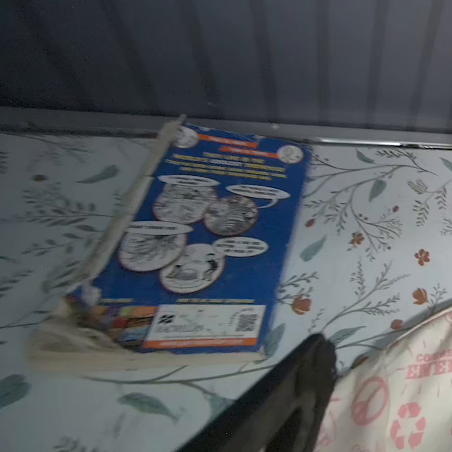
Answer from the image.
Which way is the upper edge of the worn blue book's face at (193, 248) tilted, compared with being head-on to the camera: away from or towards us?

Away

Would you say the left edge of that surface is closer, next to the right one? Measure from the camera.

No

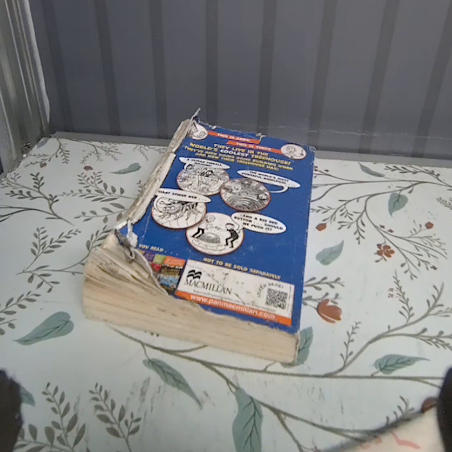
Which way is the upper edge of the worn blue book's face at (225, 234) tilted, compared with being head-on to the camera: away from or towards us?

Away

